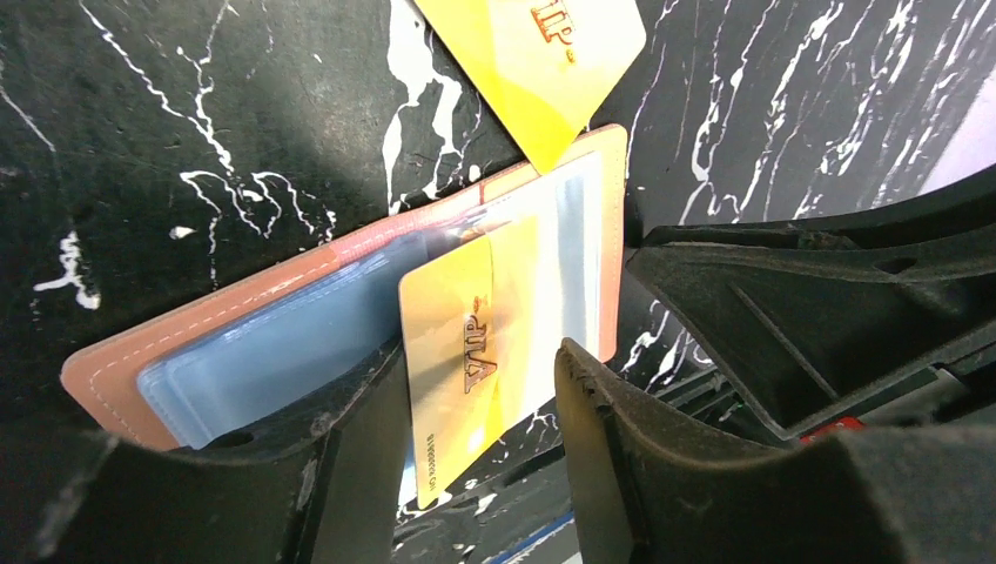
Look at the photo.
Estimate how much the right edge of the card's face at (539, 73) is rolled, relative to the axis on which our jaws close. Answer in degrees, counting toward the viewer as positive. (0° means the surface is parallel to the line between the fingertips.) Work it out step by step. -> Normal (right, down, forward): x=0.61, y=0.41, z=-0.68
Line between the fingertips: x=1.00, y=0.00, z=0.02
Result: -36
